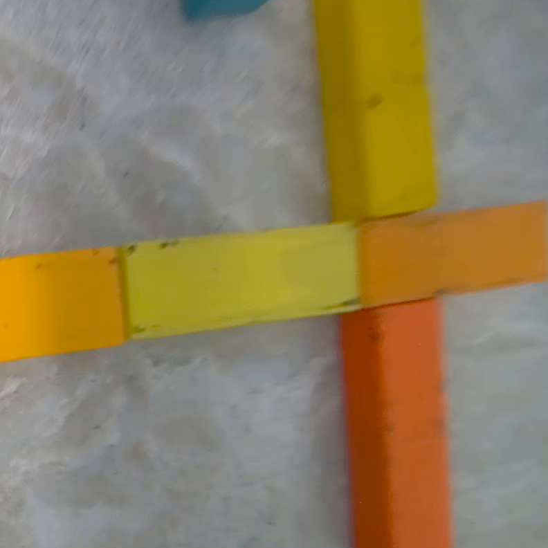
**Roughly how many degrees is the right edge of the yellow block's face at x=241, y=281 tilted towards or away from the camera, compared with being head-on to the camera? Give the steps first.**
Normal (right, down, forward): (0.72, -0.10, -0.69)
Result: Away from the camera by 44°

